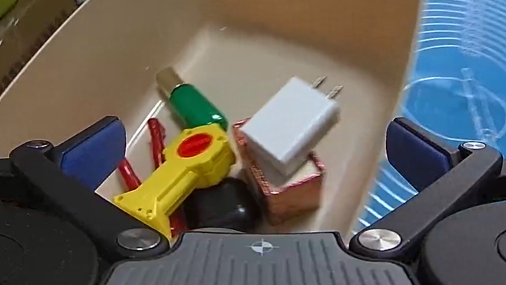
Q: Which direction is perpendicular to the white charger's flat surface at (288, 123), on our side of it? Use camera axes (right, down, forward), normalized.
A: [-0.24, -0.48, -0.85]
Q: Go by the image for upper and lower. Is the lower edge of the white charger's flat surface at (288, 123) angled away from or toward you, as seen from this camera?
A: toward
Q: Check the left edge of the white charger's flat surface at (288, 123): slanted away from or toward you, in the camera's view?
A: away
